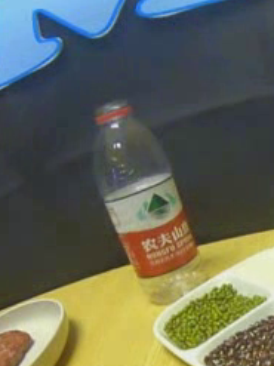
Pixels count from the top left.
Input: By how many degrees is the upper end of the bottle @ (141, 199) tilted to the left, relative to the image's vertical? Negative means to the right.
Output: 20
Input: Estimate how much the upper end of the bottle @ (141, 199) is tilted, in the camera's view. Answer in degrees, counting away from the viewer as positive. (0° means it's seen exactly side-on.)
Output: -4
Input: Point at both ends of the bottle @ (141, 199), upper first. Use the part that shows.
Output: (108, 102) and (181, 298)
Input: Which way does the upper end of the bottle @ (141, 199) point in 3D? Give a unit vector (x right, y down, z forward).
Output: (-0.34, -0.94, -0.02)
